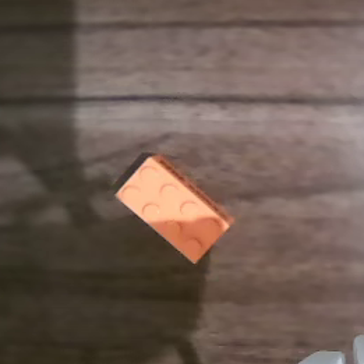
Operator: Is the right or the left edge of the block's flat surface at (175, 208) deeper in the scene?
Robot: the left edge
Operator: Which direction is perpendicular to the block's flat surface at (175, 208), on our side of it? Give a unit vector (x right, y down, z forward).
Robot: x=-0.16, y=-0.02, z=-0.99
